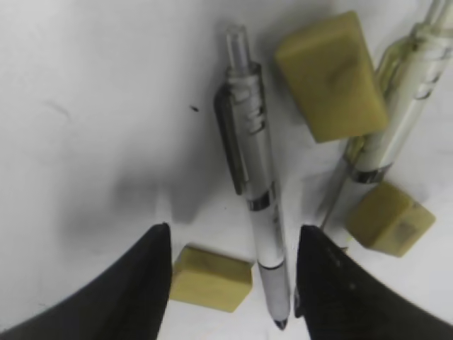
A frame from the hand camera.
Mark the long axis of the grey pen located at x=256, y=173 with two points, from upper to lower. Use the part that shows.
x=230, y=26 and x=283, y=329
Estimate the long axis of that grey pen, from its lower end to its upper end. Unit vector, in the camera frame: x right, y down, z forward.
[-0.18, -0.79, -0.58]
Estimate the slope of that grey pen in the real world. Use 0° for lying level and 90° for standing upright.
2°
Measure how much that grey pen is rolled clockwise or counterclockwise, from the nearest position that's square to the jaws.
counterclockwise by 11°
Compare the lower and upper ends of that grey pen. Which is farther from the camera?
lower
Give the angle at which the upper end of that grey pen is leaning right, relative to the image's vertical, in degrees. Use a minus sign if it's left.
-10
